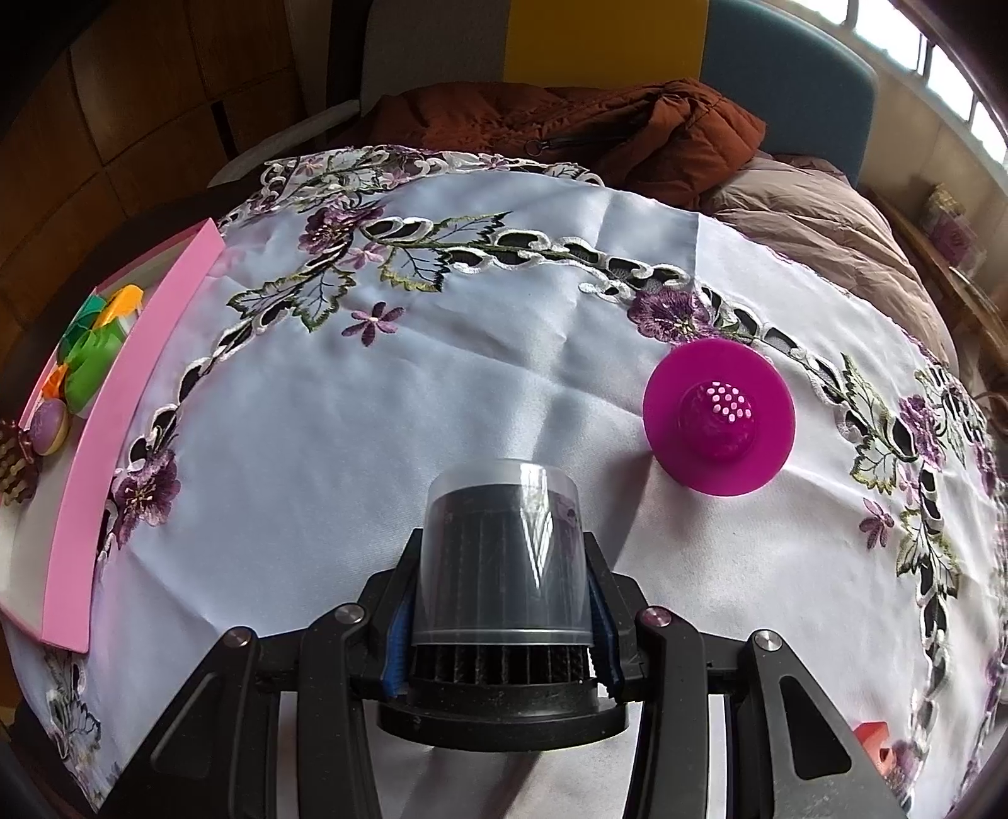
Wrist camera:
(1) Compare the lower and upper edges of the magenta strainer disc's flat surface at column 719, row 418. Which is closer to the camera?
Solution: upper
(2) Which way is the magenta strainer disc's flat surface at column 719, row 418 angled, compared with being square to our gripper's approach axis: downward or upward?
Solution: down
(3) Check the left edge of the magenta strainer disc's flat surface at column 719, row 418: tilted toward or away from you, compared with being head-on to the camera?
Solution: away
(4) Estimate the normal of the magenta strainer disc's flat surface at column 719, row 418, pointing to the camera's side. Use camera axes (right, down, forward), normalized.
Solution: x=-0.64, y=0.25, z=-0.72
